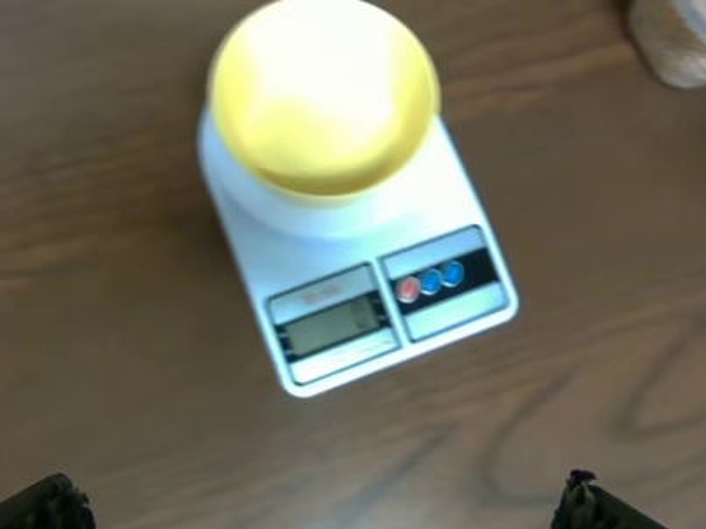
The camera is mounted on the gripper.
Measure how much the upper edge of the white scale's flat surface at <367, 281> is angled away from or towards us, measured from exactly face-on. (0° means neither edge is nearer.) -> 11 deg away
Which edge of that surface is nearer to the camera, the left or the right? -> left
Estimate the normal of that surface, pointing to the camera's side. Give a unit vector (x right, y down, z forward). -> x=0.13, y=-0.21, z=-0.97
